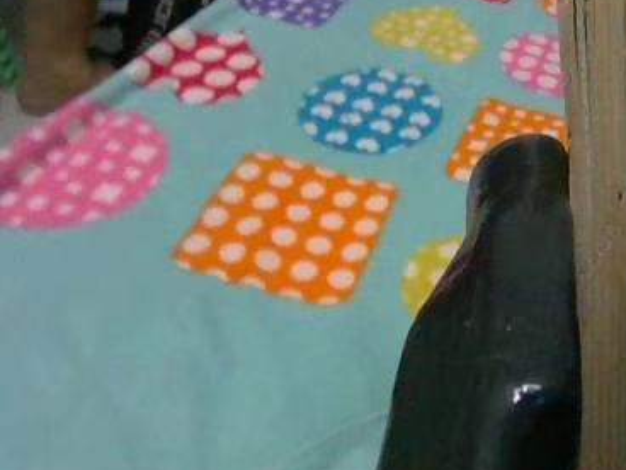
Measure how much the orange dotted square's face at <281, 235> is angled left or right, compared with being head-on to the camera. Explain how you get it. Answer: Normal (right, down, forward): x=-0.01, y=-0.70, z=-0.71
Result: left by 3°
